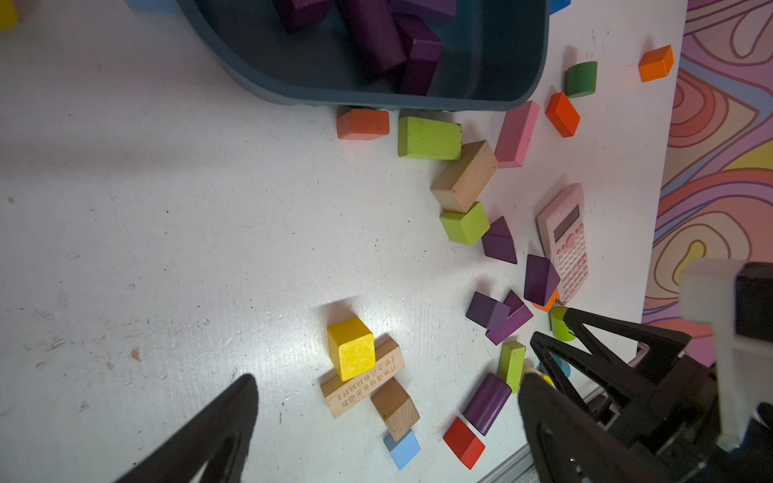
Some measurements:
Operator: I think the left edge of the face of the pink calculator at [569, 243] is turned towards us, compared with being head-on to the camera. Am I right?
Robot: Yes.
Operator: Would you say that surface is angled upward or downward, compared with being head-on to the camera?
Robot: Down.
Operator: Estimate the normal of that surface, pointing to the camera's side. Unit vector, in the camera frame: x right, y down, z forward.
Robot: [0.49, 0.20, -0.85]
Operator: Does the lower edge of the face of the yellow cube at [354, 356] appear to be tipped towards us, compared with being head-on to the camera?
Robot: No.
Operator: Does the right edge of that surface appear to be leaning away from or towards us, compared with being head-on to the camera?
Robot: Away.
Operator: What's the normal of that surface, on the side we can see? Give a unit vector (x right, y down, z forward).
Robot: [0.47, 0.17, -0.87]
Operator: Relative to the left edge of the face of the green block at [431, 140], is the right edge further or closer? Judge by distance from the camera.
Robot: Further.
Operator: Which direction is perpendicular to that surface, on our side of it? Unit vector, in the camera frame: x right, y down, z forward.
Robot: [0.47, 0.16, -0.87]
